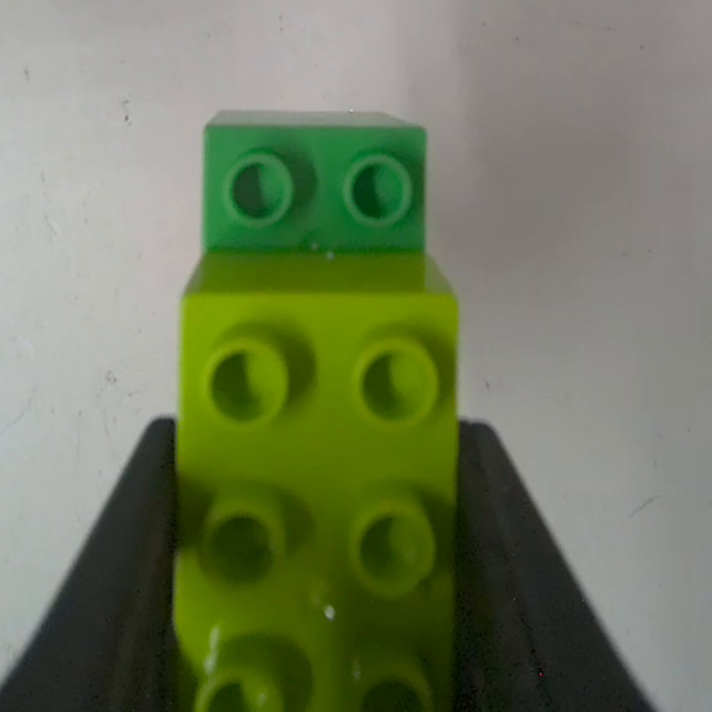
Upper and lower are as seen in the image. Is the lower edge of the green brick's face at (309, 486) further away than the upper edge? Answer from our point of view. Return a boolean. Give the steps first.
Normal (right, down, forward): x=0.08, y=0.32, z=-0.94
Result: True
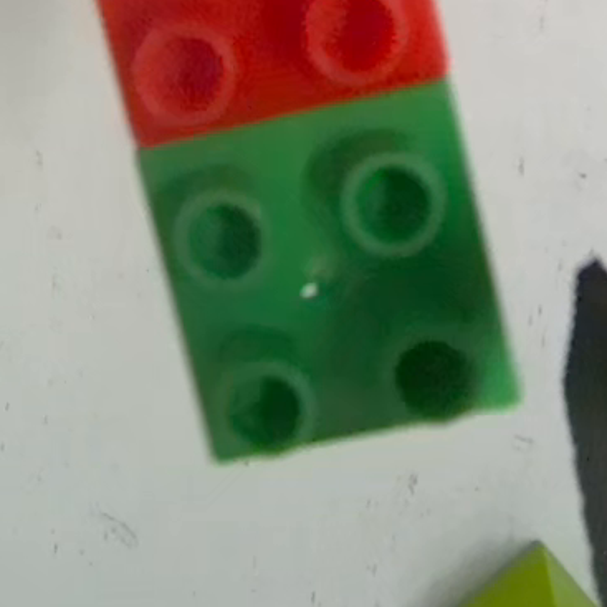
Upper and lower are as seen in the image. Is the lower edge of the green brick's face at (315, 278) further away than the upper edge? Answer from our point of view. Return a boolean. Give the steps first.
Normal (right, down, forward): x=-0.03, y=0.50, z=-0.86
Result: True
